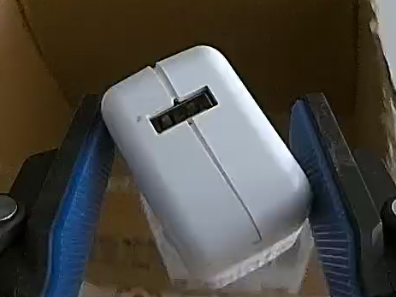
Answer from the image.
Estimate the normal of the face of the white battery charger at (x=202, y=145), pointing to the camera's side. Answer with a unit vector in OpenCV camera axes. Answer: [-0.11, -0.39, -0.91]
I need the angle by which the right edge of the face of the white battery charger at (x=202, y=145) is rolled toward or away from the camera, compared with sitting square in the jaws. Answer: Toward the camera by 6°
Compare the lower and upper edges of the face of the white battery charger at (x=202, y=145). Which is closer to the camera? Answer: The lower edge
